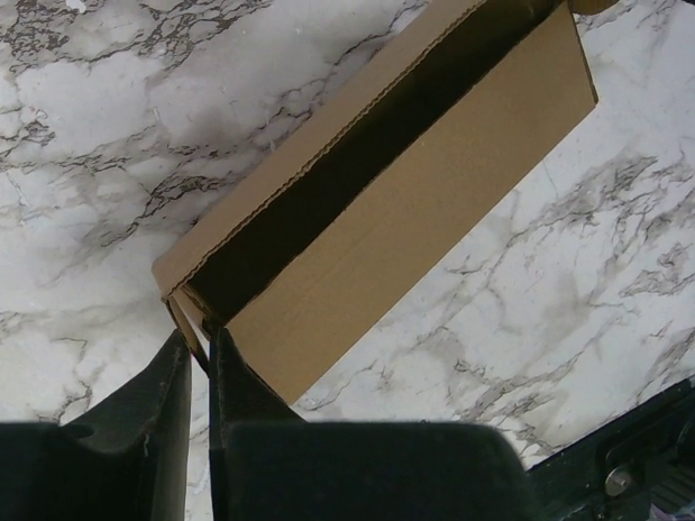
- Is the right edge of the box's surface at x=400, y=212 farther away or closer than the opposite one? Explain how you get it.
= Normal (right, down, forward): [0.54, 0.28, -0.79]
Result: farther away
